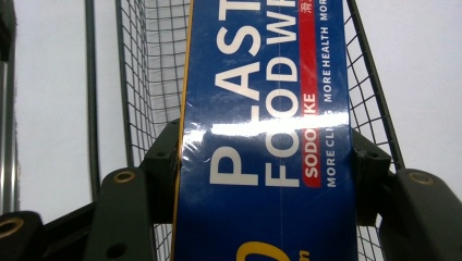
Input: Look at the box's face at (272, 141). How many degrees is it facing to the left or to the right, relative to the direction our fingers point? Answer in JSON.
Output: {"direction": "left", "degrees": 3}
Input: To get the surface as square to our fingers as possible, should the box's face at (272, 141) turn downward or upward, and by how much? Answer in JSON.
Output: {"turn": "down", "degrees": 29}
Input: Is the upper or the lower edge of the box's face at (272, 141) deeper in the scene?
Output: The upper edge
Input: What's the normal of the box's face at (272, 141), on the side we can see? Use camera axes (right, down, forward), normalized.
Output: (-0.05, -0.20, -0.98)
